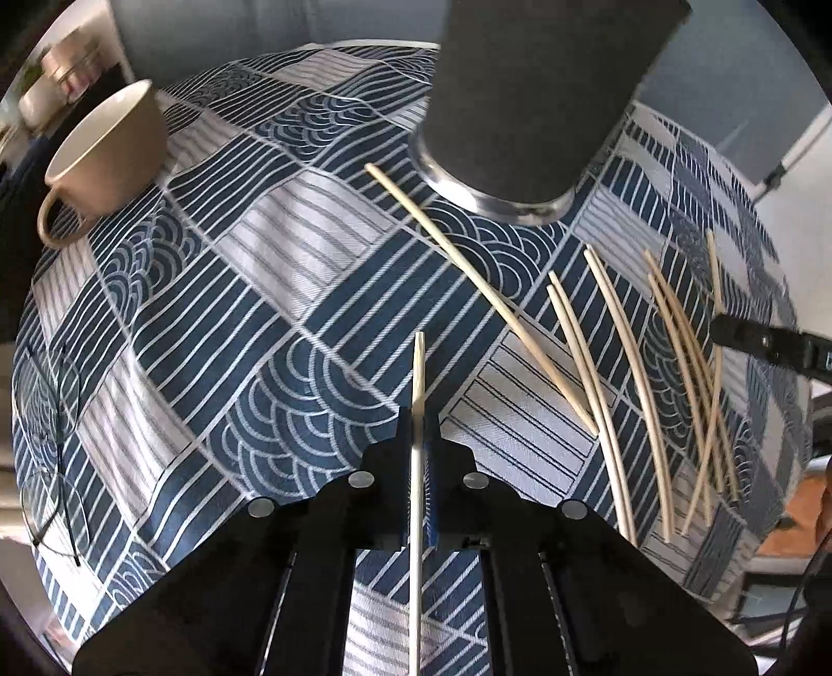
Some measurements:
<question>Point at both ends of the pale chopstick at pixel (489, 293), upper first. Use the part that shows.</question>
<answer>(366, 163) and (597, 435)</answer>
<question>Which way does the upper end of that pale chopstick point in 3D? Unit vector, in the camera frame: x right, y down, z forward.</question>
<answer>x=-0.61, y=-0.77, z=0.15</answer>
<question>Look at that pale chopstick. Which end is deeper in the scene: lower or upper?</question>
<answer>Upper.</answer>
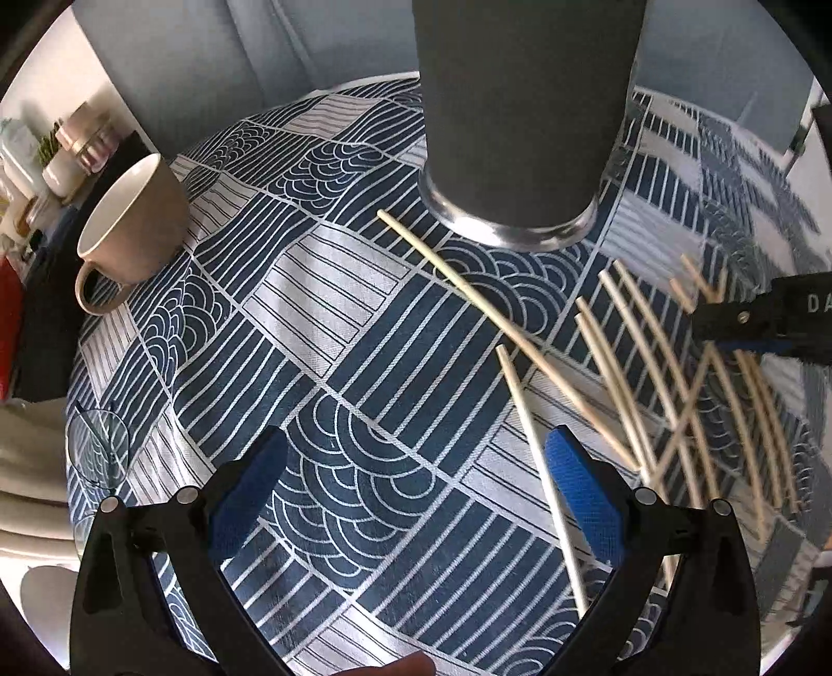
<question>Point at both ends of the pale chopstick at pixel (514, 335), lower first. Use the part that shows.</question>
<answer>(637, 470) and (378, 210)</answer>
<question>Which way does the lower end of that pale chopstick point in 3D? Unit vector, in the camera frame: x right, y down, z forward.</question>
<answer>x=0.63, y=0.70, z=-0.34</answer>
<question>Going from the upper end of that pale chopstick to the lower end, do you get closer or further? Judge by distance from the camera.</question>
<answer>Closer.</answer>
